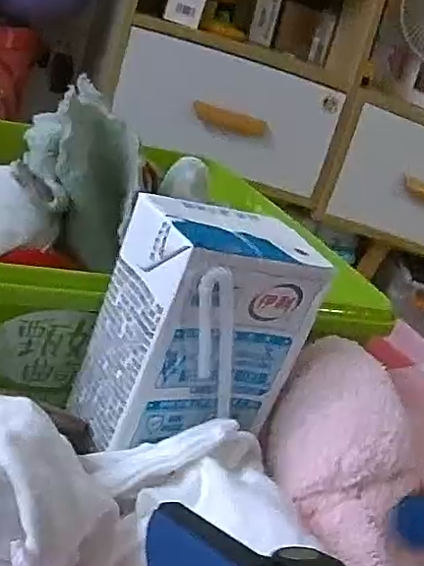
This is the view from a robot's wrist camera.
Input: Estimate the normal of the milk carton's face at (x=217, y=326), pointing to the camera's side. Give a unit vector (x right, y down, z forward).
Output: (0.49, 0.49, -0.72)
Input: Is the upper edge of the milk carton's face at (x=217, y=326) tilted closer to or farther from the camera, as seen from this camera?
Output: Closer.
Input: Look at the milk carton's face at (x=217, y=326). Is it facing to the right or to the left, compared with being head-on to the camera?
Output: Right.
